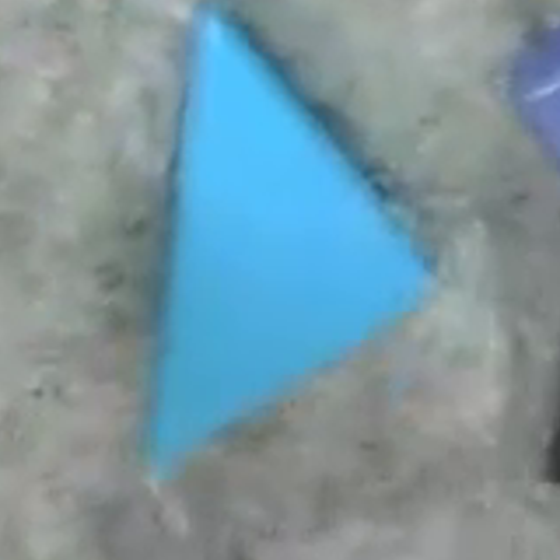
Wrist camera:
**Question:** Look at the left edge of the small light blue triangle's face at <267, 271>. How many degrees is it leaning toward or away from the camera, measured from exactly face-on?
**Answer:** 4 degrees toward the camera

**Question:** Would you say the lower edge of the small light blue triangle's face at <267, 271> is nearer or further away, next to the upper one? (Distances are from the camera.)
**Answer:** further away

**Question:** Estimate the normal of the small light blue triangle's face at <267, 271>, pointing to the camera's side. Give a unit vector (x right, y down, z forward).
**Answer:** x=0.07, y=0.58, z=-0.81

